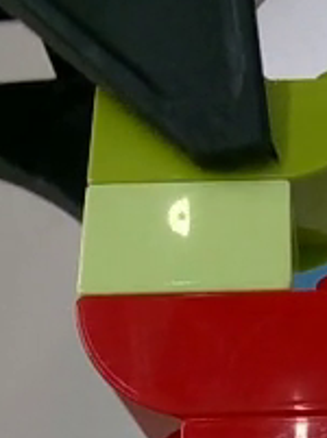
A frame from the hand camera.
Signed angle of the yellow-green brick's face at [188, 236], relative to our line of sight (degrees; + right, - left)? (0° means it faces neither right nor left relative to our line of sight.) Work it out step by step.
Normal (right, down, forward): (-0.17, -0.47, -0.87)
Result: -9
